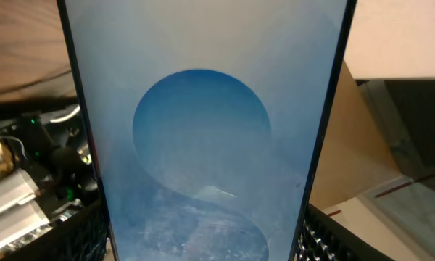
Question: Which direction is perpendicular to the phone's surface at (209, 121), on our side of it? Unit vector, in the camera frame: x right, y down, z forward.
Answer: [-0.02, 0.37, -0.93]

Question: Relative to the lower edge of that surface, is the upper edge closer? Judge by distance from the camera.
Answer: yes

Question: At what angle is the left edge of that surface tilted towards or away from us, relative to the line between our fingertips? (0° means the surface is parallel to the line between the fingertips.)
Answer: away by 4 deg

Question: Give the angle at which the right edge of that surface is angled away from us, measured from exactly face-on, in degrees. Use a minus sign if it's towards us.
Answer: -3

